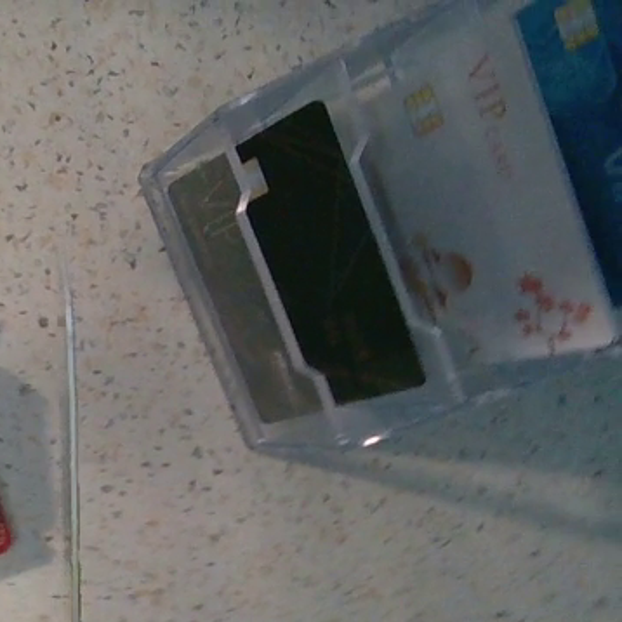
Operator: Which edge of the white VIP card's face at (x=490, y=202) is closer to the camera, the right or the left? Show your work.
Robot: Normal (right, down, forward): x=-0.66, y=0.32, z=-0.68
Result: The right edge.
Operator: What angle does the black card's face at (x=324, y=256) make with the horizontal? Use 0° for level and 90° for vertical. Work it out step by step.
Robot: Normal (right, down, forward): x=-0.32, y=0.21, z=-0.92
Up: x=0.33, y=-0.03, z=-0.94
Result: 41°.
